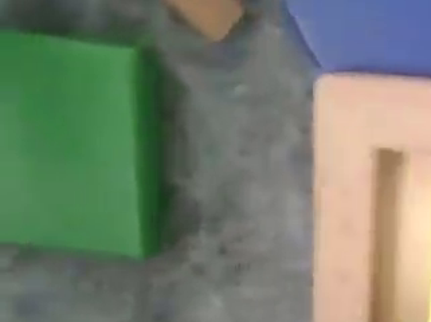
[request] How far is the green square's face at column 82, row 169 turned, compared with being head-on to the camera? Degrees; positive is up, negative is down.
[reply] -15
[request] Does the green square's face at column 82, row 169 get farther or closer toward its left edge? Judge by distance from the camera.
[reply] farther
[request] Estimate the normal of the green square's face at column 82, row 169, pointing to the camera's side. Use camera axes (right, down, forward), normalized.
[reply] x=-0.26, y=0.21, z=-0.94
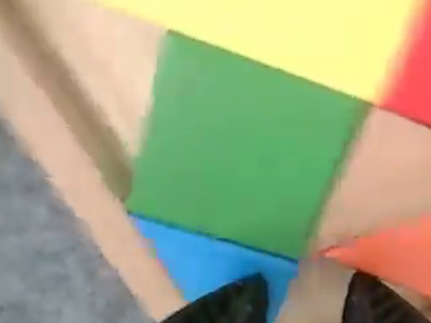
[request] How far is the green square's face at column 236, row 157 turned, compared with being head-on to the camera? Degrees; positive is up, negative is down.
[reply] -25
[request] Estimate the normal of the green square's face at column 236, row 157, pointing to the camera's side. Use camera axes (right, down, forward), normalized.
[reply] x=-0.13, y=0.43, z=-0.89
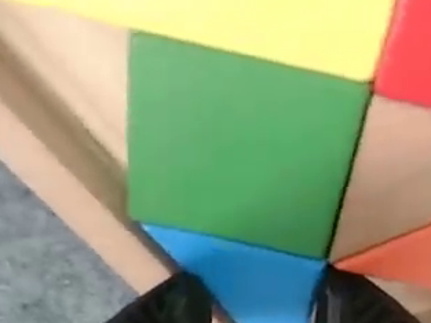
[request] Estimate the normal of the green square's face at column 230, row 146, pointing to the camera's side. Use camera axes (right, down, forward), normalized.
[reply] x=-0.22, y=0.58, z=-0.78
